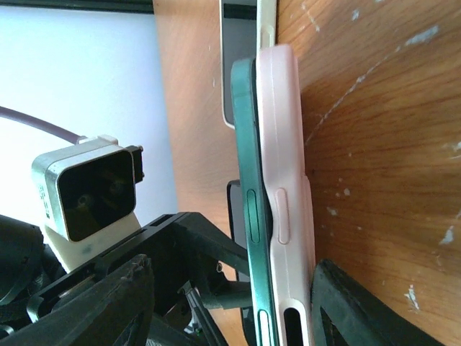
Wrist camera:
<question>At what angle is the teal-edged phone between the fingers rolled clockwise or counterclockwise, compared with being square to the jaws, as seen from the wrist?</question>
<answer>5° counterclockwise</answer>
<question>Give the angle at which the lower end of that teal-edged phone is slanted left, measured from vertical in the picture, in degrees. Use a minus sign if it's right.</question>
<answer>-5</answer>
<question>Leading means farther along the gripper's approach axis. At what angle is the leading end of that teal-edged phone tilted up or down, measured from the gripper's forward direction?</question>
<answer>67° up</answer>
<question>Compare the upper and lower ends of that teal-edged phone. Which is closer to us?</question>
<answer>Upper</answer>
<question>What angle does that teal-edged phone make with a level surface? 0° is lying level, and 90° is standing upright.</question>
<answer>0°</answer>
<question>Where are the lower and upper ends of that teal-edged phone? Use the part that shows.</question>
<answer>268,345 and 242,59</answer>
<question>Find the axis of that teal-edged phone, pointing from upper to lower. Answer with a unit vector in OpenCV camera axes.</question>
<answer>[0.10, 0.99, 0.08]</answer>
